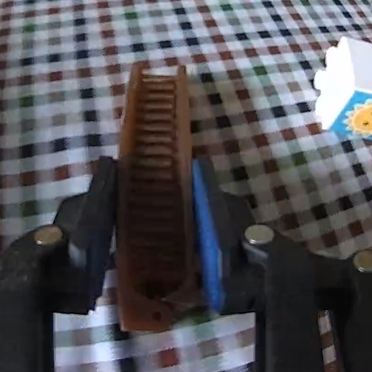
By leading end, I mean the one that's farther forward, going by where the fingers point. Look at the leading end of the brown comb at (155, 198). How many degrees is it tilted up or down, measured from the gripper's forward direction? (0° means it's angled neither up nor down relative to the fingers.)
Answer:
35 deg up
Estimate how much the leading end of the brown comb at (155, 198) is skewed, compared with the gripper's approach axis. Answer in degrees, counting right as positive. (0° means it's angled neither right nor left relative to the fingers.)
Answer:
2
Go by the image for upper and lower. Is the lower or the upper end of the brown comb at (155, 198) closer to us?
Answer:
lower
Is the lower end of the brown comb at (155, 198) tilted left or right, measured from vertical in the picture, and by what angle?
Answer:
1 deg left
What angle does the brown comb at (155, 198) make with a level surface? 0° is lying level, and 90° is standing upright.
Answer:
0 deg
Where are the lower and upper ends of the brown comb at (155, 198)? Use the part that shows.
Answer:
(151, 332) and (158, 62)
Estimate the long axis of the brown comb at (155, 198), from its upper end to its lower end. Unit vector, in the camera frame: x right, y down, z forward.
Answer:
(0.02, 0.92, -0.39)
